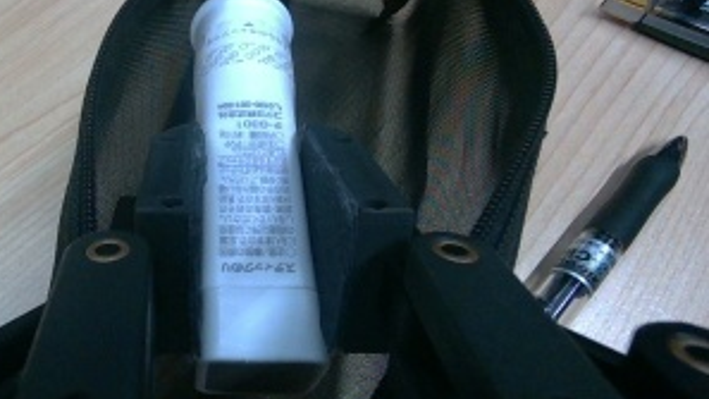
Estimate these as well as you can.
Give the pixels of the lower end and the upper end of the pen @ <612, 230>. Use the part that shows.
<546, 314> and <685, 137>
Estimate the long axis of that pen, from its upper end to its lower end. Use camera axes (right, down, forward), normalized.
[-0.64, 0.65, -0.42]
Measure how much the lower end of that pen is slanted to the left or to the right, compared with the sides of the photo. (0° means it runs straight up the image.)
38 deg left
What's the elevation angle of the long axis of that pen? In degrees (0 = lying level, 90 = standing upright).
3 deg
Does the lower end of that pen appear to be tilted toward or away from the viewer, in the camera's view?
toward
